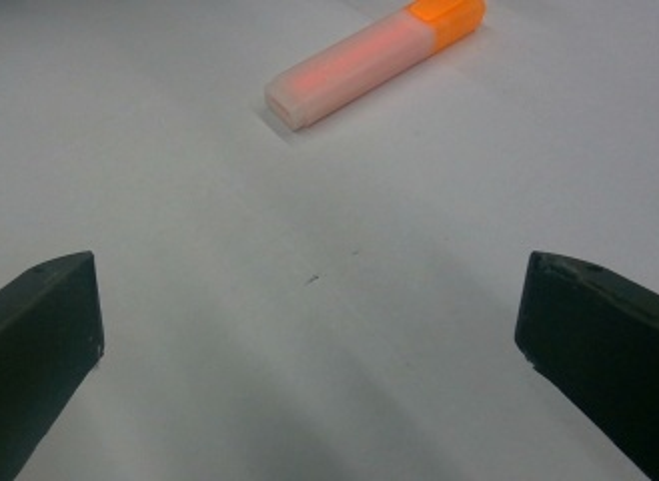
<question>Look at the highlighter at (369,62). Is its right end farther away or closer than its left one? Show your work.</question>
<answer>Ends: right (487,7); left (269,110)
Axis, left to right (right, down, forward): [0.82, -0.47, 0.32]
Result: farther away</answer>
